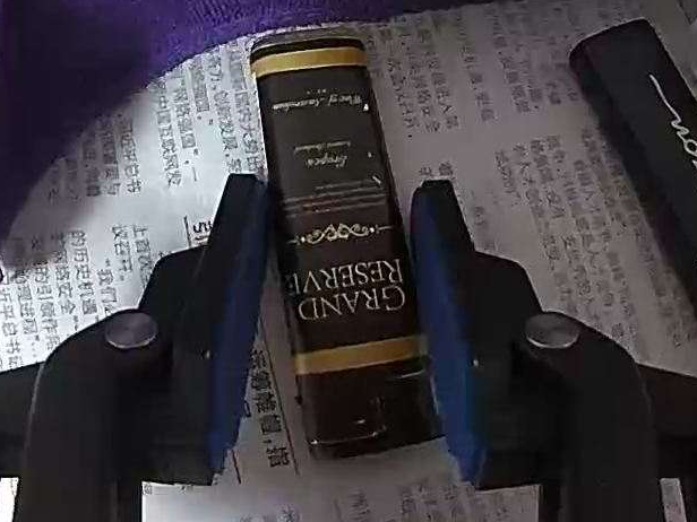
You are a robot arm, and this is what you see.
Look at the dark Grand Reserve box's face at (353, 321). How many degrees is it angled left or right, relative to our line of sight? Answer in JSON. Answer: {"direction": "right", "degrees": 4}
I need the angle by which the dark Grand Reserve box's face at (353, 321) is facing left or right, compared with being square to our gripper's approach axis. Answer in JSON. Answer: {"direction": "right", "degrees": 3}
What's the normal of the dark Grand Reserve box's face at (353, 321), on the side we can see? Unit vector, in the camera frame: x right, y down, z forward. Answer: (0.06, -0.11, -0.99)
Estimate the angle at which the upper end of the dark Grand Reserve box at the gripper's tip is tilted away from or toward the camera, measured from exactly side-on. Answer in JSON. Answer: {"direction": "away", "degrees": 9}
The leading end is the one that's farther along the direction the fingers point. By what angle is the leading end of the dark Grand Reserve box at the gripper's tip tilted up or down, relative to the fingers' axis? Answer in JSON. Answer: {"direction": "up", "degrees": 48}
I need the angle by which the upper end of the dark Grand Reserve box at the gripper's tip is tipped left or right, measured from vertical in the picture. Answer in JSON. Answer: {"direction": "left", "degrees": 9}
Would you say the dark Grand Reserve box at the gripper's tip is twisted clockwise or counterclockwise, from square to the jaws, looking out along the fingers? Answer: Counterclockwise.
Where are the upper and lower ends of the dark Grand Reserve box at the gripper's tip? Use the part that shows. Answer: (308, 32) and (375, 453)
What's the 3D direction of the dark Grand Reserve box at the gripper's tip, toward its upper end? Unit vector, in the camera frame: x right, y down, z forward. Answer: (-0.16, -0.98, 0.11)
